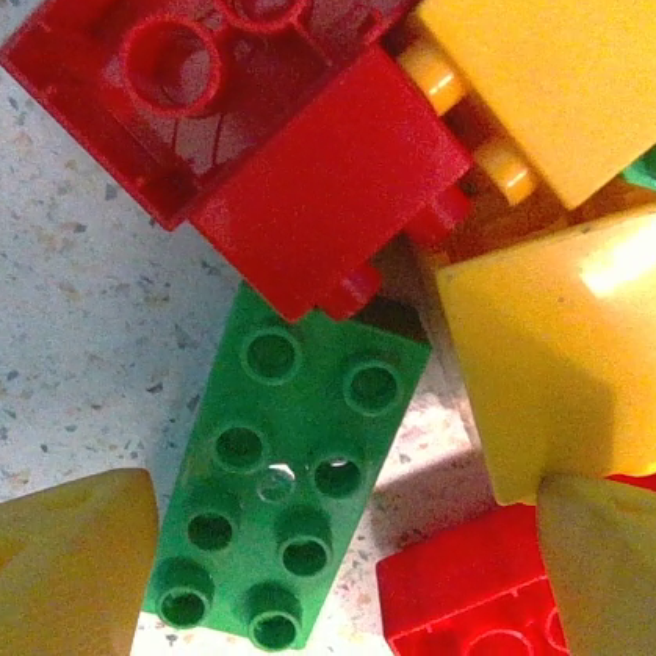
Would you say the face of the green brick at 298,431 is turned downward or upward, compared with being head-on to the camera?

down

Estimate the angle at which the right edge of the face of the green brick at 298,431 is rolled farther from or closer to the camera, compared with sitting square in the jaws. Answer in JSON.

{"direction": "farther", "degrees": 3}

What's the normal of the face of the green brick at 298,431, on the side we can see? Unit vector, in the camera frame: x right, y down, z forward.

x=0.01, y=0.34, z=-0.94

